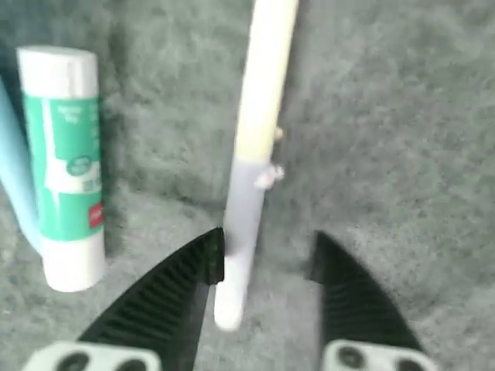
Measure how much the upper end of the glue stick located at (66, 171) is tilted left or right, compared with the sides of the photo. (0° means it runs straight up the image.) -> Left by 5°
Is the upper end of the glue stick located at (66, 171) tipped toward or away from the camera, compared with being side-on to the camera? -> Toward
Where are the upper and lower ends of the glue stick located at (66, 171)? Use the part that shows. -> (56, 47) and (75, 291)
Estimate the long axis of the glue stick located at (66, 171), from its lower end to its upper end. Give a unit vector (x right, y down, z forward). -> (0.09, -0.94, -0.33)
